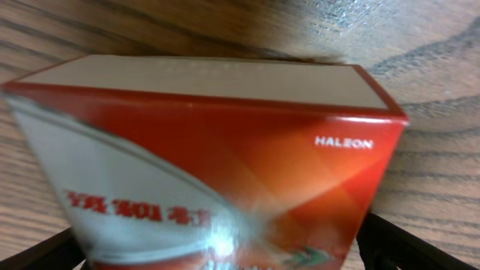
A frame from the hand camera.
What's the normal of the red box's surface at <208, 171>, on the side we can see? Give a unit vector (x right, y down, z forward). x=-0.04, y=0.45, z=-0.89
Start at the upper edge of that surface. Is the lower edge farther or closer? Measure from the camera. farther
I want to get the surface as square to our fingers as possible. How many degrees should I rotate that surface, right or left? turn it right by 2°
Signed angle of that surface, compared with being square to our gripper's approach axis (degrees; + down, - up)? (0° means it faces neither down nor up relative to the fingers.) 1
